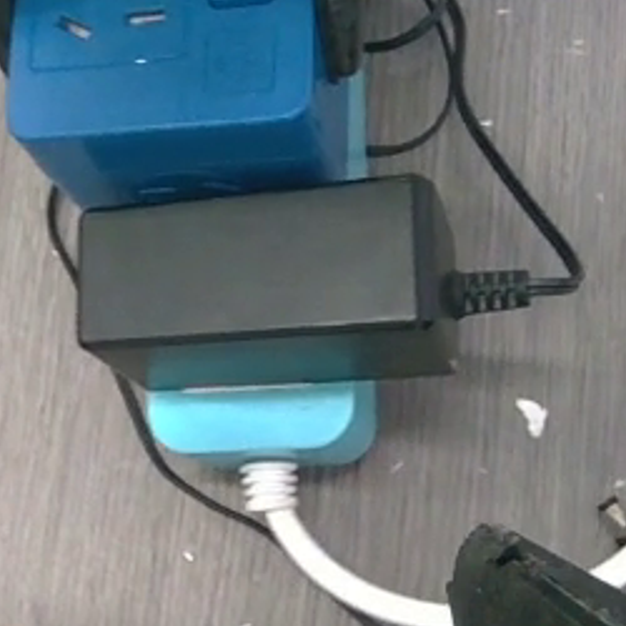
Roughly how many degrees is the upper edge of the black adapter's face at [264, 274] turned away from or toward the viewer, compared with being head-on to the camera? 15° away.
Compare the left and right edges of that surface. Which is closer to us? Right.
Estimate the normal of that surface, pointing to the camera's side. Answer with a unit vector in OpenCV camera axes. (-0.17, -0.21, -0.96)
